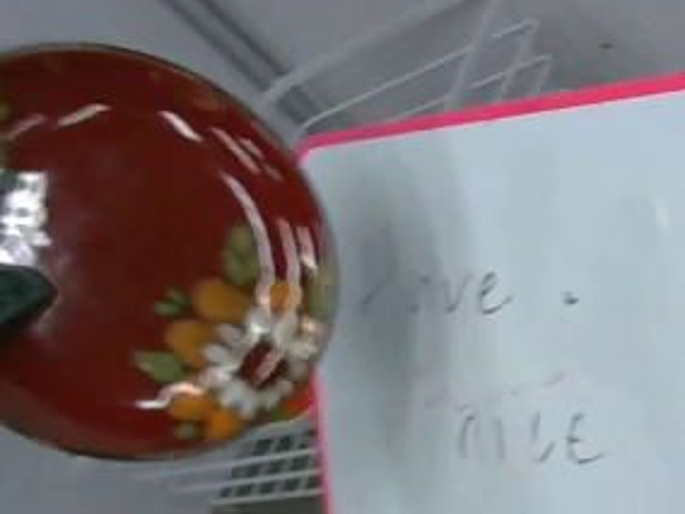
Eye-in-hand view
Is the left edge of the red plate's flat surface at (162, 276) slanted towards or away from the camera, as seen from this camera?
Away from the camera.
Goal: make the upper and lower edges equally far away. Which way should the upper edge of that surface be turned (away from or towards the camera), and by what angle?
Turn it towards the camera by 6°.
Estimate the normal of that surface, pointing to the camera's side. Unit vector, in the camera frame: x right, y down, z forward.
(-0.16, -0.13, -0.98)
